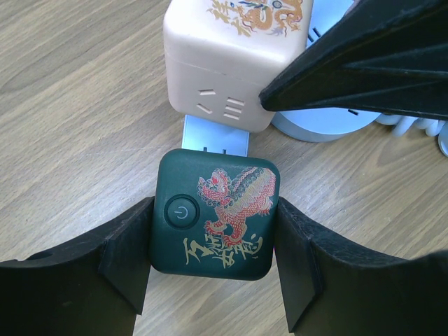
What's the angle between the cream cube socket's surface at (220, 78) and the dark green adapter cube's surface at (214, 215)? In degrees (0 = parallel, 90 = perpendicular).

67°

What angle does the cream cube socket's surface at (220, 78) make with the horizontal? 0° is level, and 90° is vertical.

66°

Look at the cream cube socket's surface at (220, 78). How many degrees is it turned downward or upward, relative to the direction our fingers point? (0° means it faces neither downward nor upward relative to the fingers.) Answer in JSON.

{"direction": "down", "degrees": 10}

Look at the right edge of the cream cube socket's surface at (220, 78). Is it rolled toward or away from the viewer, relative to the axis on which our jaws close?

Toward

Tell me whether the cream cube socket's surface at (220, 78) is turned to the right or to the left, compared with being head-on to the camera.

Left

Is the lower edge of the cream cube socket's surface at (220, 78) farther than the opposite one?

Yes

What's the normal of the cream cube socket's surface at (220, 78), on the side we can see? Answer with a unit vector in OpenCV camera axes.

[-0.22, 0.85, -0.48]

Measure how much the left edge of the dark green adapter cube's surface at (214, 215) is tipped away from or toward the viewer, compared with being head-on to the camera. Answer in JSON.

{"direction": "toward", "degrees": 3}

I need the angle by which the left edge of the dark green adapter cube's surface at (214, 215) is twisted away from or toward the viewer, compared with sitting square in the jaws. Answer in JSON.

{"direction": "toward", "degrees": 5}

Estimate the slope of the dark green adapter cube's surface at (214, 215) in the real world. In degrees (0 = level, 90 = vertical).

1°

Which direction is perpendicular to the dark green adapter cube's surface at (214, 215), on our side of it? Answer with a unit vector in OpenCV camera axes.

[0.08, -0.07, -0.99]

